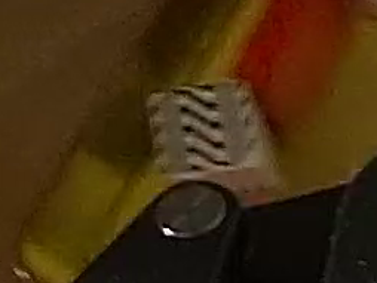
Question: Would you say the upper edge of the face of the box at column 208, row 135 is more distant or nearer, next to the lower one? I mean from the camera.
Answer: More distant

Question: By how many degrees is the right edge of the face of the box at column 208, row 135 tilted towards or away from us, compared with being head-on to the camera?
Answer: 23° towards

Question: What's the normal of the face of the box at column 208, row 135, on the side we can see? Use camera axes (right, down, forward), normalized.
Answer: (-0.38, -0.37, -0.85)

